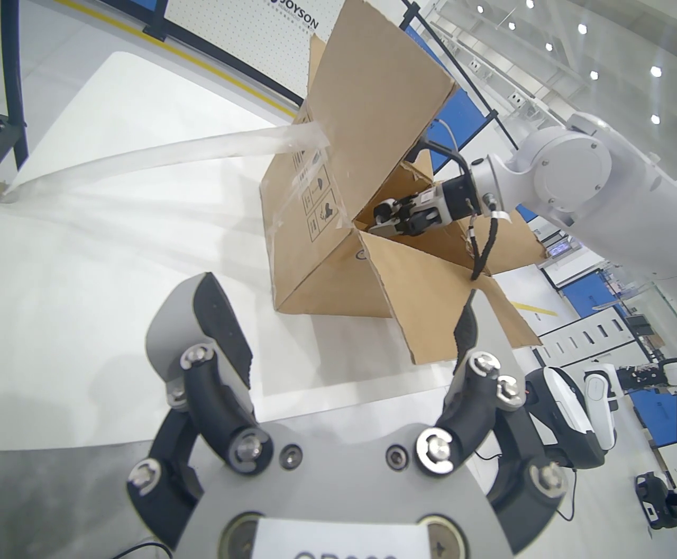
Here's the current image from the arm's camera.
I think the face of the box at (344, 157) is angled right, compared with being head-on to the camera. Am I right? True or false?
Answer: false
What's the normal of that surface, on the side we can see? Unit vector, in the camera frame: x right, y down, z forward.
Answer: x=-0.81, y=-0.07, z=-0.58
